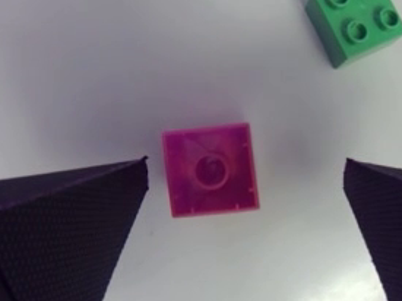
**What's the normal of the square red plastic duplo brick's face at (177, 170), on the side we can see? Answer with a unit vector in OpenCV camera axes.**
[-0.15, -0.03, -0.99]

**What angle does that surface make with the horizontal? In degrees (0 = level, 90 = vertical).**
3 degrees

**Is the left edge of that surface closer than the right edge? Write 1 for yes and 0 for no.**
0

